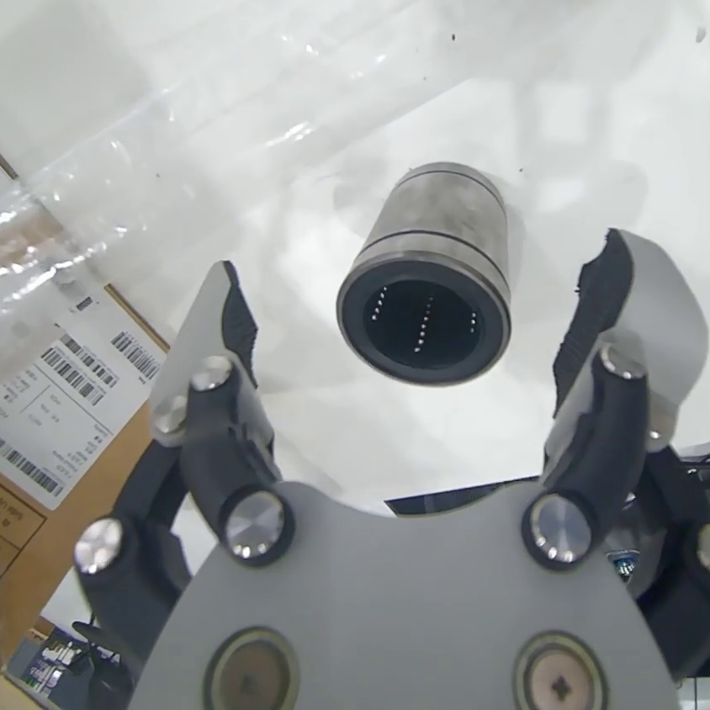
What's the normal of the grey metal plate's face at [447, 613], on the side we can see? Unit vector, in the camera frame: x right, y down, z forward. x=-0.07, y=-0.62, z=-0.78
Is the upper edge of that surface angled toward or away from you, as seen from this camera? away from me
